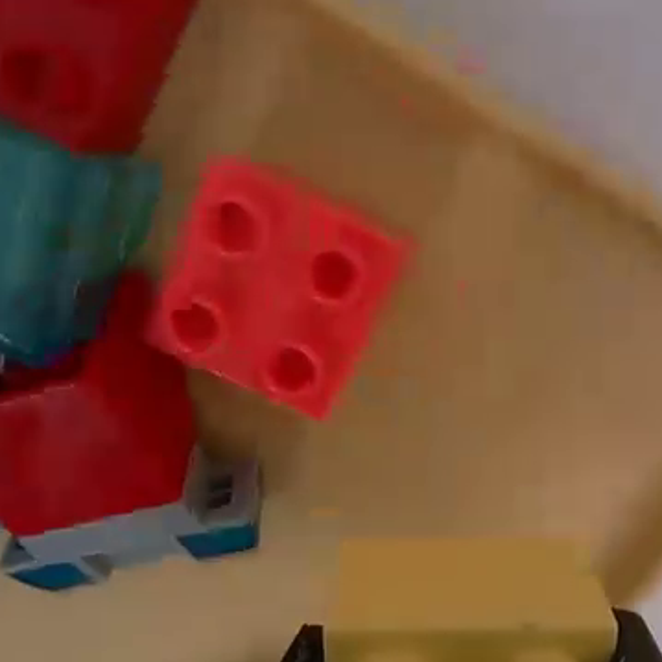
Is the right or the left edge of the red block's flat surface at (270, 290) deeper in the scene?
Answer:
The left edge
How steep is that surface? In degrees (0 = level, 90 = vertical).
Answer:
4°
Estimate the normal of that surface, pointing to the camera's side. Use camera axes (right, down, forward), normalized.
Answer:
(-0.12, 0.19, -0.98)
